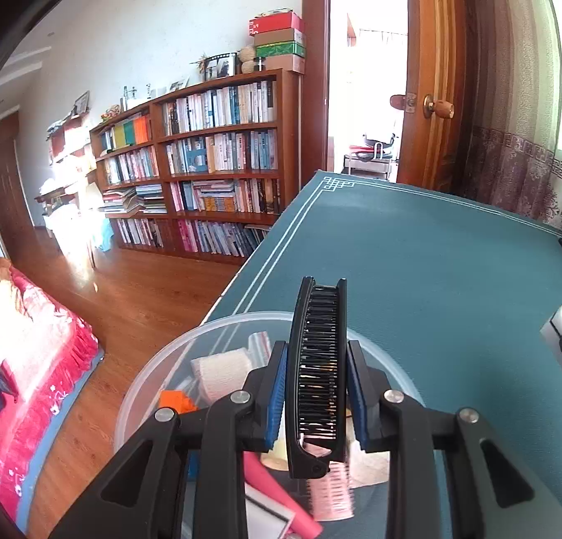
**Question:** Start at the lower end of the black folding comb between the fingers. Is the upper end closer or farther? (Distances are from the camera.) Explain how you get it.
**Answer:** Ends: upper 321,277; lower 313,479
Axis, lower to upper (right, down, forward): x=0.13, y=-0.74, z=0.66
Result: farther

